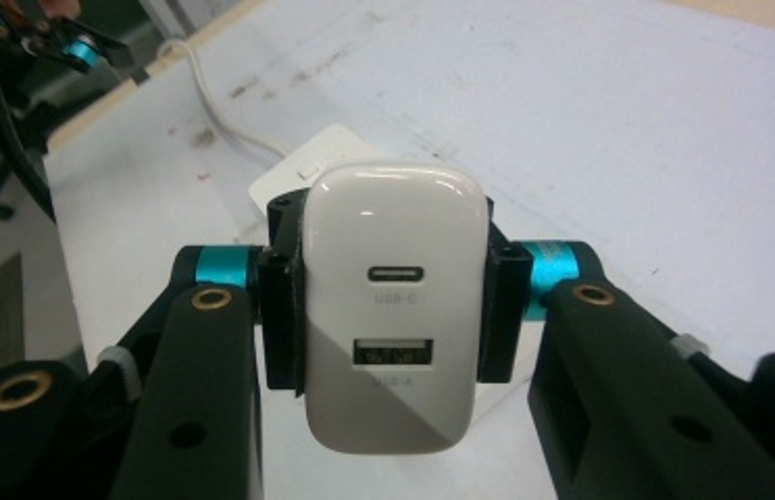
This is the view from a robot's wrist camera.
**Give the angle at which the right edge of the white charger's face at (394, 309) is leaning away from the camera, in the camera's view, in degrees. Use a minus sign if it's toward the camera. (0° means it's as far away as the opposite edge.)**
4

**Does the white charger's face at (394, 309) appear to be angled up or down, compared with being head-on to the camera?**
Down

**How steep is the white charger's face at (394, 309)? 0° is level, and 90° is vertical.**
47 degrees

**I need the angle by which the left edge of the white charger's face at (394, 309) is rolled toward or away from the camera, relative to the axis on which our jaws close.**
3 degrees away from the camera

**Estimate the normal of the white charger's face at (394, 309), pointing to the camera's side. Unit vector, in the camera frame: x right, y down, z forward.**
(0.06, 0.18, -0.98)

